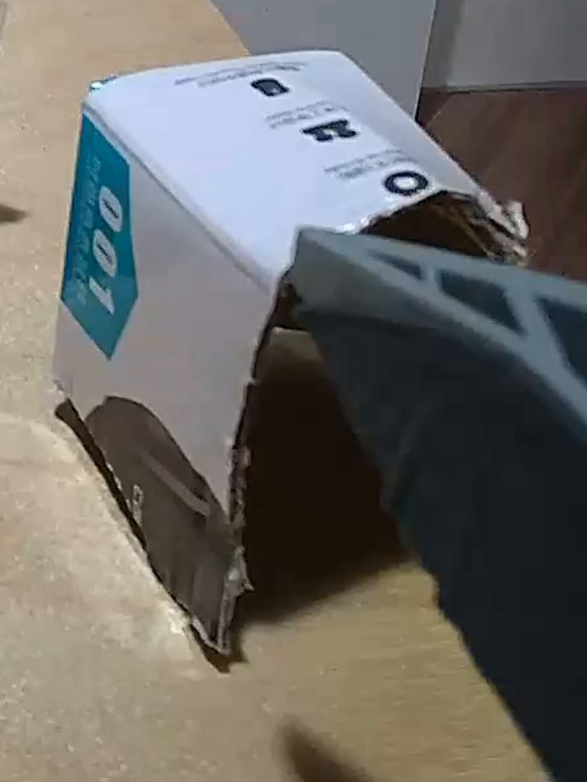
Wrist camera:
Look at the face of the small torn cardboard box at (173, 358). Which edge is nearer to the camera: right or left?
Right
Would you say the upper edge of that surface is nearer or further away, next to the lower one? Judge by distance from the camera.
Nearer
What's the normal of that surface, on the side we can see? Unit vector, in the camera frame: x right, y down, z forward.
(-0.81, 0.24, -0.54)
